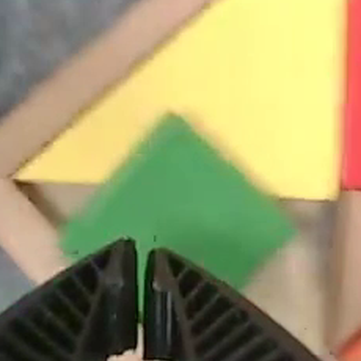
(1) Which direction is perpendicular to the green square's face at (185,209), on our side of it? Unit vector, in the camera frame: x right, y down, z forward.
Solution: x=0.15, y=0.05, z=-0.99
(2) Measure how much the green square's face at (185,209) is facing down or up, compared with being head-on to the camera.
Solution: 5 deg down
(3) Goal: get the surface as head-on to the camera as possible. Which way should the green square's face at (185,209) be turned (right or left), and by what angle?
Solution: Turn it 9 deg left
